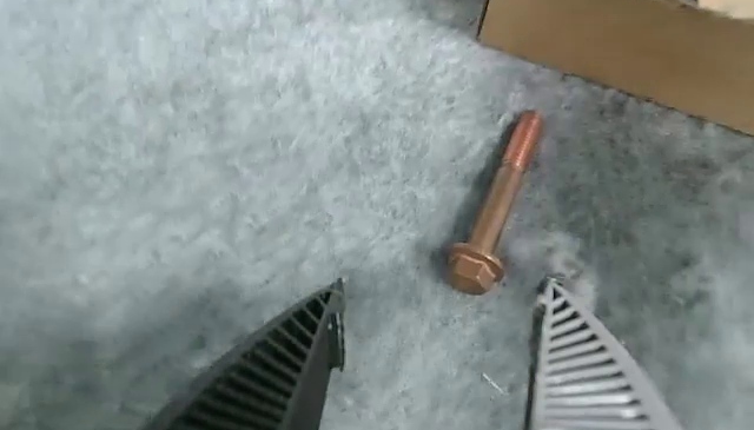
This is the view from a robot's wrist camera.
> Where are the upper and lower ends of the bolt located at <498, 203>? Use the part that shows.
<535, 111> and <463, 292>
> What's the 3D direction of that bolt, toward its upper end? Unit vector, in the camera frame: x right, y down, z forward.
[0.41, -0.80, 0.43]
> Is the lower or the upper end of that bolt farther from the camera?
the upper end
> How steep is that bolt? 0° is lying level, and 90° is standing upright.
4 degrees
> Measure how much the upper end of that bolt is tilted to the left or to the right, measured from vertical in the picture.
to the right by 22 degrees
